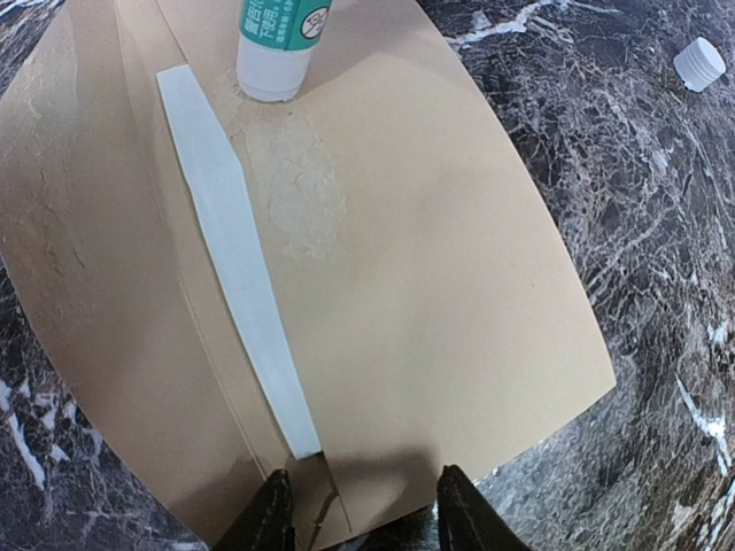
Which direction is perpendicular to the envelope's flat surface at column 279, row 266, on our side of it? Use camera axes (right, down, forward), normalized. (0.12, -0.17, -0.98)
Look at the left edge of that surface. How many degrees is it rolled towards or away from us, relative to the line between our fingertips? 7 degrees towards us
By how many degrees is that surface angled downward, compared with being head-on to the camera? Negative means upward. -11
